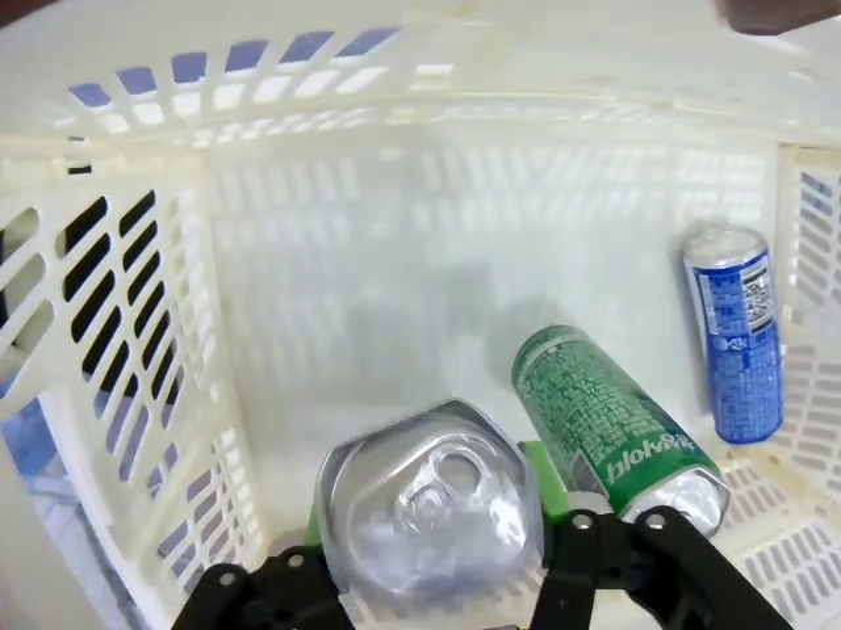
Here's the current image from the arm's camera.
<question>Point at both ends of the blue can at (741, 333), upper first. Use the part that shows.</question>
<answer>(724, 224) and (748, 444)</answer>
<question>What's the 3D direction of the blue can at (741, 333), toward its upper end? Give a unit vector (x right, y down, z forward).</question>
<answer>x=-0.39, y=-0.87, z=-0.29</answer>
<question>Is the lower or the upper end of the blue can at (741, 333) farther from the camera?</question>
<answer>The lower end.</answer>
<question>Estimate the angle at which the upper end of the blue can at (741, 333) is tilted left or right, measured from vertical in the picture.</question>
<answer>6 degrees left.</answer>
